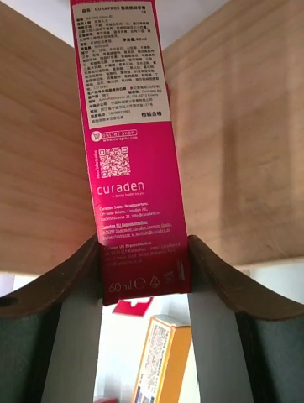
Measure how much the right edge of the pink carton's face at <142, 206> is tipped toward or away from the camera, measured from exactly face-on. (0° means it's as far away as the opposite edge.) 6° away from the camera
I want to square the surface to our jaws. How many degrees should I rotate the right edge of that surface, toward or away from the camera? turn it 7° toward the camera
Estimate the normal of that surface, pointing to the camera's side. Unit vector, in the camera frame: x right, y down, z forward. (0.13, -0.06, -0.99)
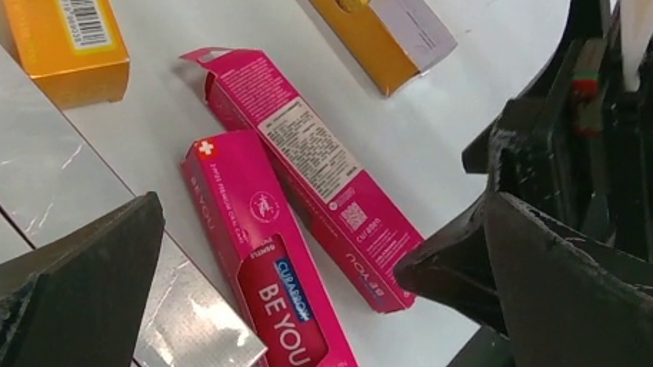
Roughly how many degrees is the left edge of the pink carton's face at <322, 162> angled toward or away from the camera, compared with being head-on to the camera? 27° toward the camera
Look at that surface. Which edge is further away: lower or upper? the upper edge
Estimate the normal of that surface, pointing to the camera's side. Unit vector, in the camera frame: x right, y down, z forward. (0.42, -0.34, -0.84)
